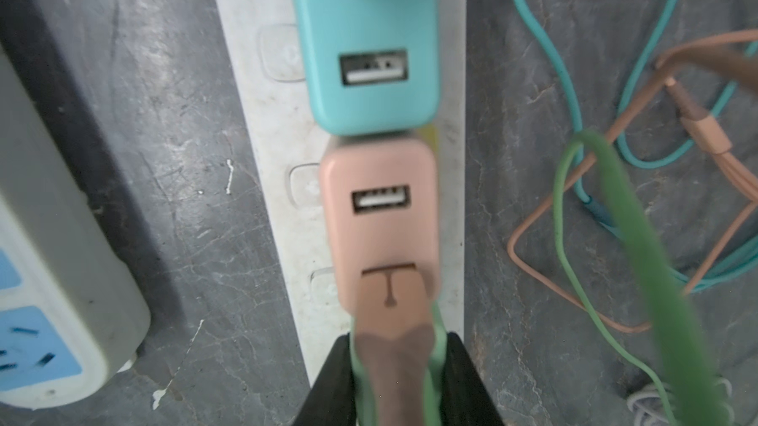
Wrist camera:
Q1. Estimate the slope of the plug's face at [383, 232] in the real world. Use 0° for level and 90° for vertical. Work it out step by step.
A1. Normal (right, down, forward): x=0.05, y=0.39, z=-0.92
Up: x=0.09, y=0.42, z=-0.91
Result: 3°.

